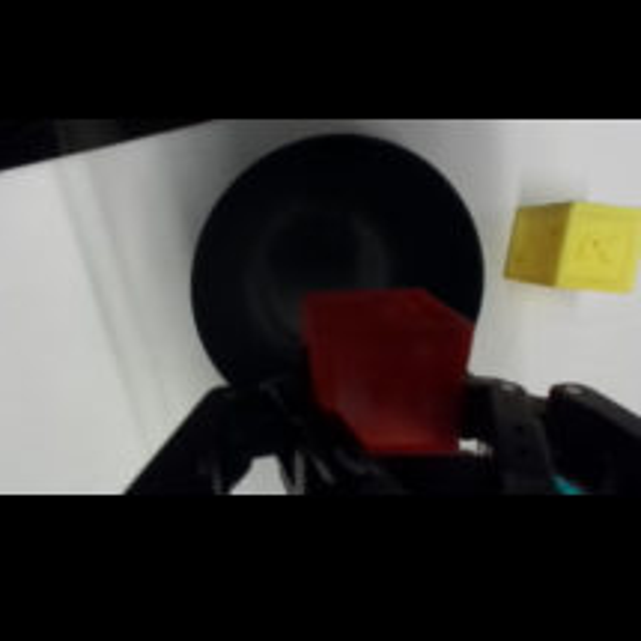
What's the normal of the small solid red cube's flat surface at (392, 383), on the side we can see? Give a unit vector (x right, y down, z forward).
x=0.13, y=0.29, z=-0.95
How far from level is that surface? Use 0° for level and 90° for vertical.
5 deg
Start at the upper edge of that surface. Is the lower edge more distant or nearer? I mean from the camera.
more distant
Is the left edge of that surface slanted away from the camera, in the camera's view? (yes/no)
no
